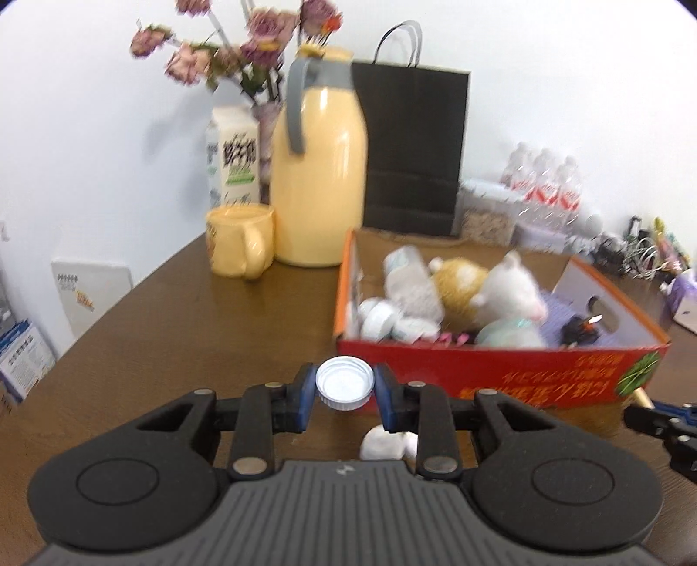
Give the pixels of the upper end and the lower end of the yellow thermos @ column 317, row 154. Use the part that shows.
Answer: column 326, row 43 and column 312, row 267
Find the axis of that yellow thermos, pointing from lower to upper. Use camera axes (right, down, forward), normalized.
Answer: x=0.08, y=-0.91, z=-0.40
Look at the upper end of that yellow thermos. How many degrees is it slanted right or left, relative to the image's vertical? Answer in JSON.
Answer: {"direction": "right", "degrees": 4}
